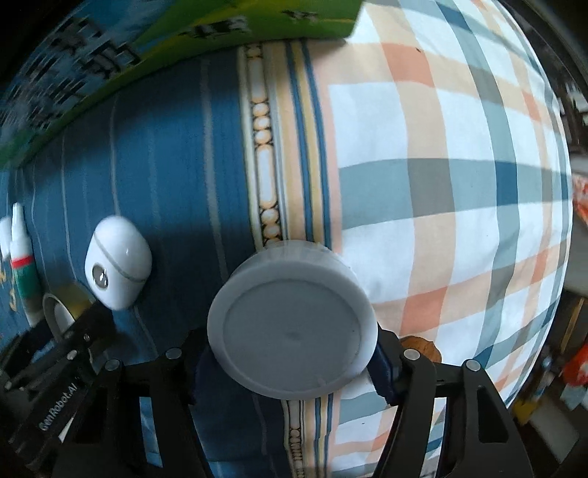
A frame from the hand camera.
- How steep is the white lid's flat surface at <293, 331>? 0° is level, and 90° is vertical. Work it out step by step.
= Normal (right, down, forward): [-0.05, 0.16, -0.99]
Up: [-0.01, 0.17, -0.99]
Result: 2°
